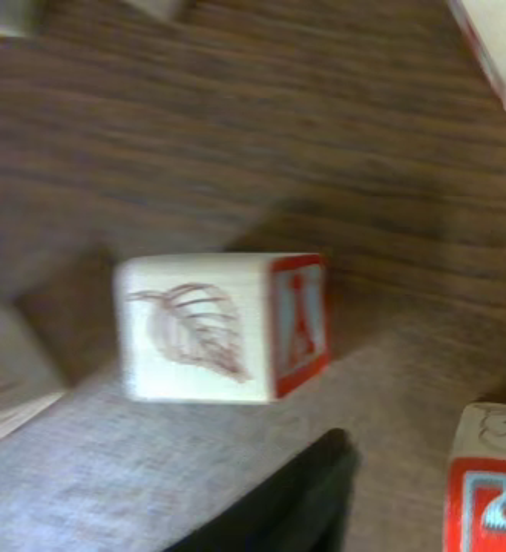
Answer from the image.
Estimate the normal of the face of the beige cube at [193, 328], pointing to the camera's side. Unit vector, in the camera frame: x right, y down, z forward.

x=-0.49, y=0.11, z=-0.86

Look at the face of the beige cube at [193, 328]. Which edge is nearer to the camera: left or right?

right

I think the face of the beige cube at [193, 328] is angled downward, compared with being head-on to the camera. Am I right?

yep

